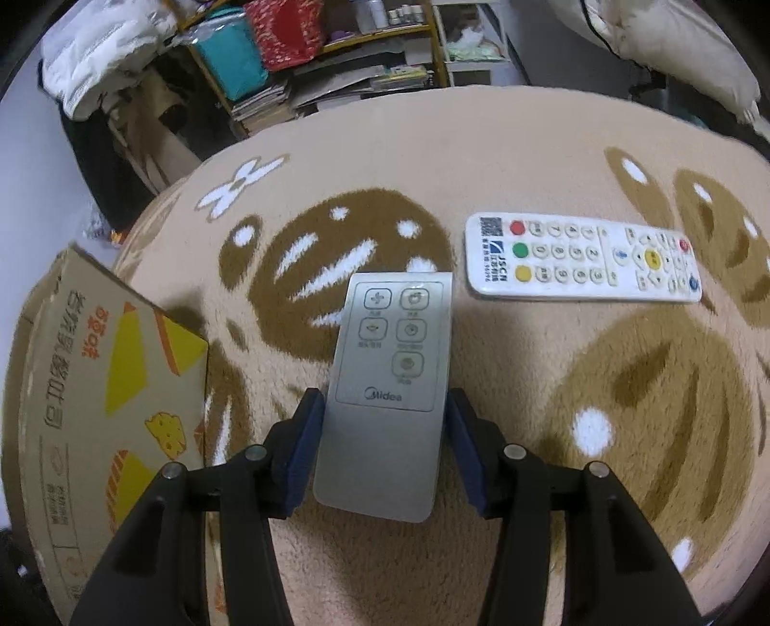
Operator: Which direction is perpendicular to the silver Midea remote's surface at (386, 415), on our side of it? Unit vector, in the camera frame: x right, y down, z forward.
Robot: (-0.23, -0.42, -0.88)
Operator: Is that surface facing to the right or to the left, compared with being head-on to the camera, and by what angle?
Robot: 13° to the left
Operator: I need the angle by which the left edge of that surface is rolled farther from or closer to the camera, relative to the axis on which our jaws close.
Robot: 13° farther from the camera
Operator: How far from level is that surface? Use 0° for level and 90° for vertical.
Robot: 1°
